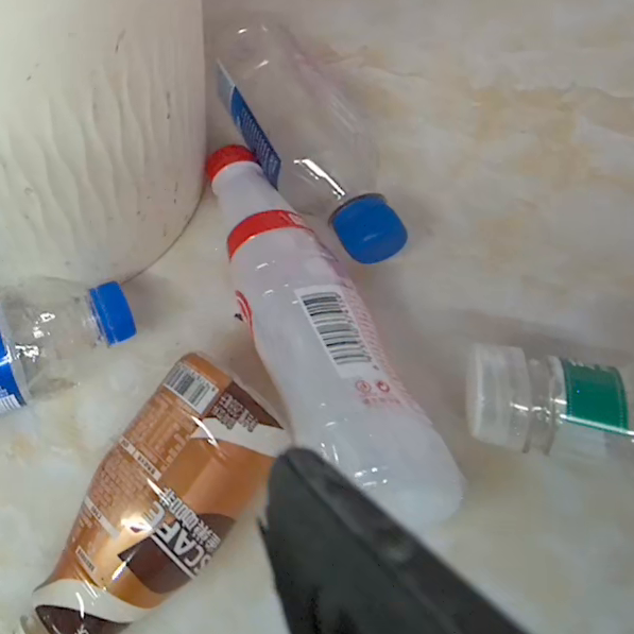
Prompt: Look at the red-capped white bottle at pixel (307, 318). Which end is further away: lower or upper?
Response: upper

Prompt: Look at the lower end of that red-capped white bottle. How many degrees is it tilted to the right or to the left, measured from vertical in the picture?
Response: right by 28 deg

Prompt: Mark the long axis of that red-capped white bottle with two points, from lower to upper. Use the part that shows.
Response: (418, 528) and (219, 149)

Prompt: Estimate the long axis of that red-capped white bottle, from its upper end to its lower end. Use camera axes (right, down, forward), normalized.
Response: [0.36, 0.76, -0.54]

